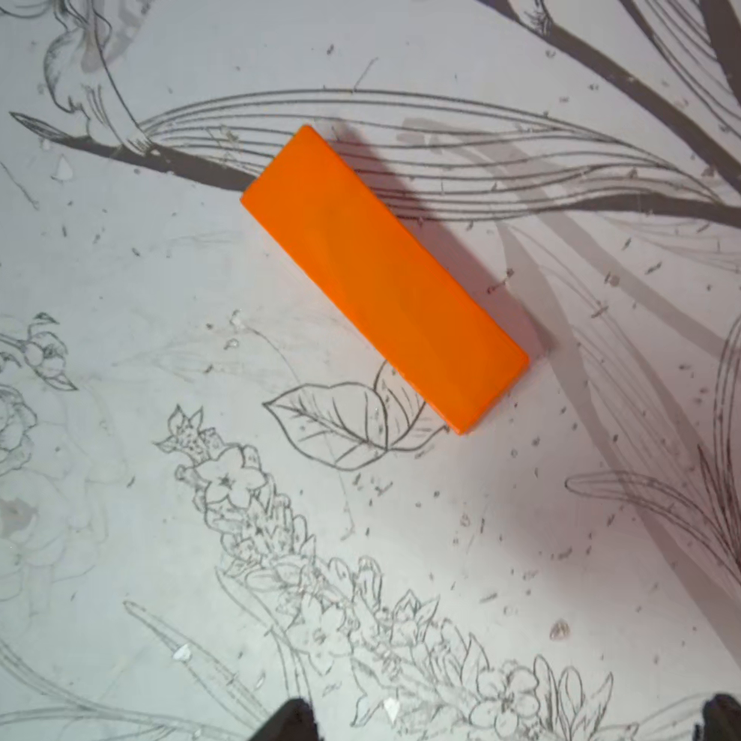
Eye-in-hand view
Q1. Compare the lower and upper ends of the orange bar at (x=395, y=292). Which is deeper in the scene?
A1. Upper.

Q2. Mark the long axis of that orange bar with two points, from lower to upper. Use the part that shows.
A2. (x=496, y=401) and (x=272, y=160)

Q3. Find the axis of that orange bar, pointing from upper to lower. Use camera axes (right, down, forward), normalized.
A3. [0.67, 0.69, -0.29]

